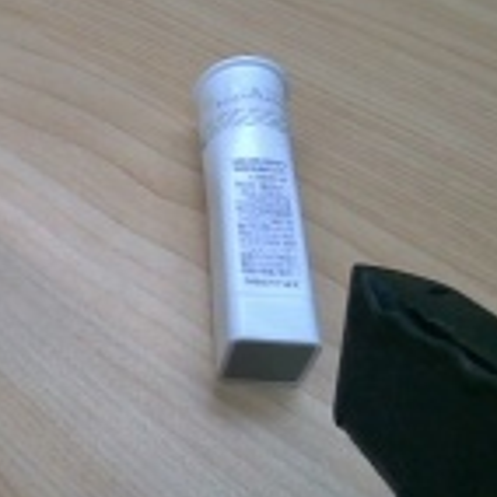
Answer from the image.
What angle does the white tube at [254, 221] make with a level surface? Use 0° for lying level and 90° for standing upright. 3 degrees
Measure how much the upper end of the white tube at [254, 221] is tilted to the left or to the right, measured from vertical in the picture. 8 degrees to the left
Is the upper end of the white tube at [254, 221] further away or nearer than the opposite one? further away
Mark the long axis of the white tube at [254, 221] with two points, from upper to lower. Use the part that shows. [231, 57] and [277, 384]
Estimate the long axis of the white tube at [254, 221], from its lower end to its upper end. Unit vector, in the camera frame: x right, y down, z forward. [-0.10, -0.80, 0.58]
